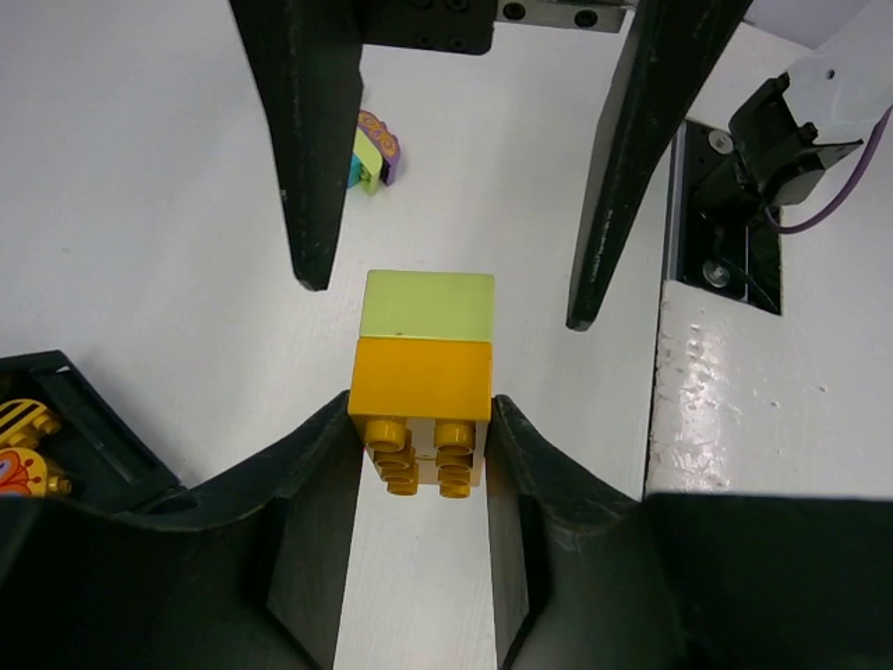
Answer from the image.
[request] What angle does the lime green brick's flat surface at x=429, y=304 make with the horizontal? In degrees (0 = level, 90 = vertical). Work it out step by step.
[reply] Normal (right, down, forward): x=-0.01, y=-0.50, z=-0.87
Up: x=0.23, y=-0.33, z=-0.92
Result: 17°.
